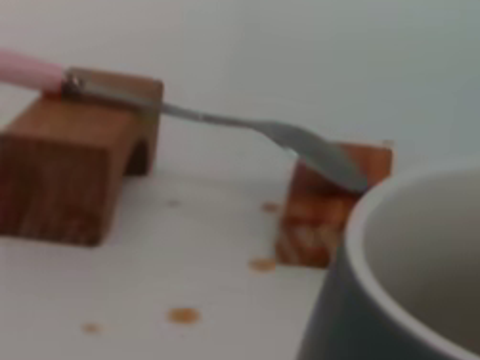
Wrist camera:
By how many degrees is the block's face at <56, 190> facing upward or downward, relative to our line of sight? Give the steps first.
Normal (right, down, forward): x=-0.13, y=0.46, z=-0.88
Result: 28 degrees down

